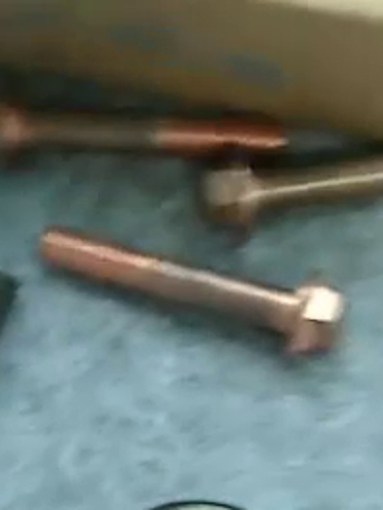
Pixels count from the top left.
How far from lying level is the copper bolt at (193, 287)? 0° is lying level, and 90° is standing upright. 5 degrees
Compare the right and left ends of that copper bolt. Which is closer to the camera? right
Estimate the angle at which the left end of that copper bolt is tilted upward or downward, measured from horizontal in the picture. up by 16 degrees
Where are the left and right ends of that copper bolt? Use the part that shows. (40, 243) and (340, 330)
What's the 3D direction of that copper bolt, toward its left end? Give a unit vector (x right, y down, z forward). x=-0.91, y=-0.24, z=0.34
